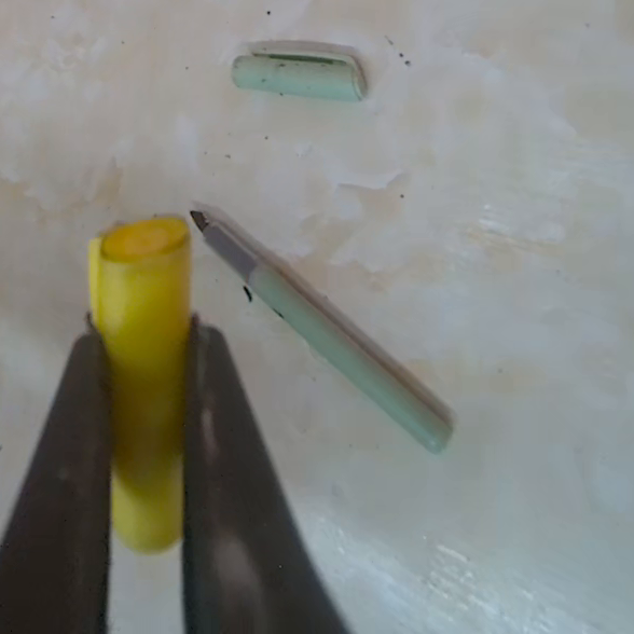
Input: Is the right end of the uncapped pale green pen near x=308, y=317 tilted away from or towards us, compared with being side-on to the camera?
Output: Towards
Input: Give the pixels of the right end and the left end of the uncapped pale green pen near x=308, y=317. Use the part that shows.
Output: x=446, y=444 and x=191, y=211
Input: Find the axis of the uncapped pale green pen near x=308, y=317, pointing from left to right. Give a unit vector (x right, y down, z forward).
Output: (0.75, 0.58, -0.32)
